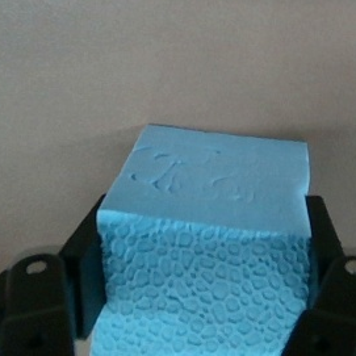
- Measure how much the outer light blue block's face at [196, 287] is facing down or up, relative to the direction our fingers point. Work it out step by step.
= Normal (right, down, forward): (-0.16, 0.42, -0.89)
Fingers: (0.12, -0.33, 0.94)
Result: down by 5°
